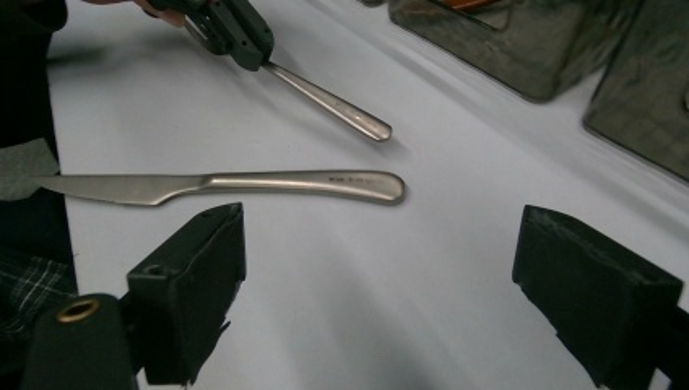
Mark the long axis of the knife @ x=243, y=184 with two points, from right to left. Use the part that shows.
x=403, y=179 and x=35, y=191
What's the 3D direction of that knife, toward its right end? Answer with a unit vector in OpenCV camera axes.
x=0.99, y=-0.03, z=-0.16
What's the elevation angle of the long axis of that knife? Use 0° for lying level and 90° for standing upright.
1°
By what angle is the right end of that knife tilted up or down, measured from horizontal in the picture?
2° up
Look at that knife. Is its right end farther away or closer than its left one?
Closer
